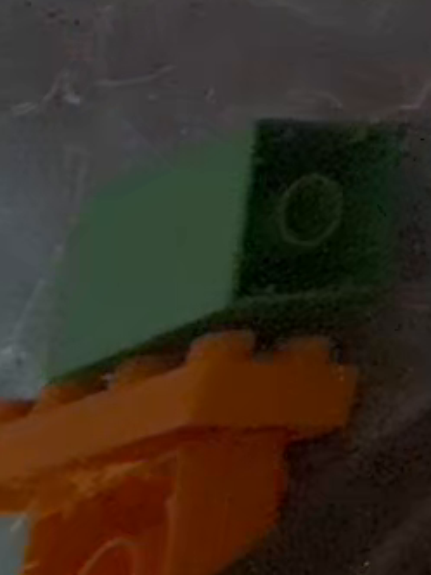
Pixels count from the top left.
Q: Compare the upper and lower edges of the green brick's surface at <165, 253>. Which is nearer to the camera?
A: lower
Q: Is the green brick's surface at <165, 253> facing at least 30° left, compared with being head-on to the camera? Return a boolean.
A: true
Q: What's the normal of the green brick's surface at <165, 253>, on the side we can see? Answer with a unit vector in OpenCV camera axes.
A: (-0.79, -0.08, -0.61)
